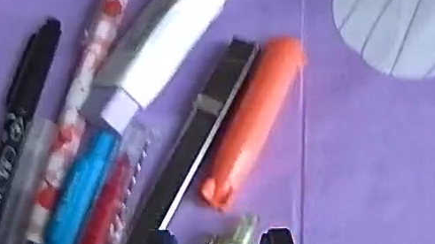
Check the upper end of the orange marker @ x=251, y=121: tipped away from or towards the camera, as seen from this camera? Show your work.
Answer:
Ends: upper x=290, y=35; lower x=211, y=206
Axis, lower to upper (right, down, forward): [0.41, -0.84, 0.35]
Result: Away from the camera.
